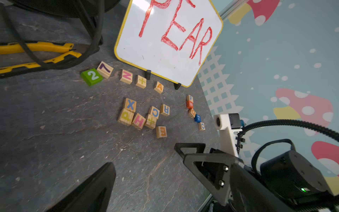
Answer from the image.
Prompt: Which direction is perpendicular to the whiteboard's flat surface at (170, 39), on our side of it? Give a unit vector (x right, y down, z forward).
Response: x=0.55, y=0.55, z=-0.62

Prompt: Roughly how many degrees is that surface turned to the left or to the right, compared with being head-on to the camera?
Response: 35 degrees to the right

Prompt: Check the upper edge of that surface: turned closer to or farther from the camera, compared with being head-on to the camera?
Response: closer to the camera

